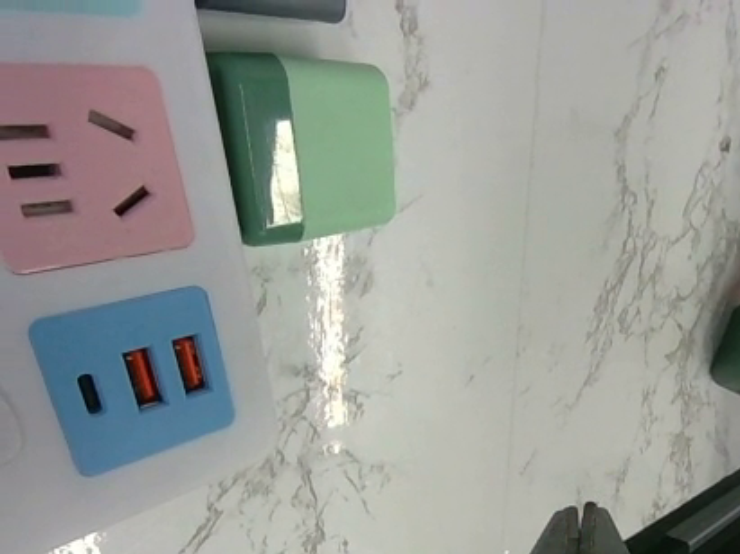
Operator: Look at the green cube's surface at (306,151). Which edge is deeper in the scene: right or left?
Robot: Right
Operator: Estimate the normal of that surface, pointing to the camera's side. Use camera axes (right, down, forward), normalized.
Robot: (0.66, 0.16, -0.74)
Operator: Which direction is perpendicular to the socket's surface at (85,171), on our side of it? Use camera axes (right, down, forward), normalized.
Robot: (0.61, 0.14, -0.78)
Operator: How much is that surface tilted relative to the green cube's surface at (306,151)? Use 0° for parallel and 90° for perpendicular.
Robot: 4°
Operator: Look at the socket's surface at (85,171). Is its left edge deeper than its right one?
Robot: No
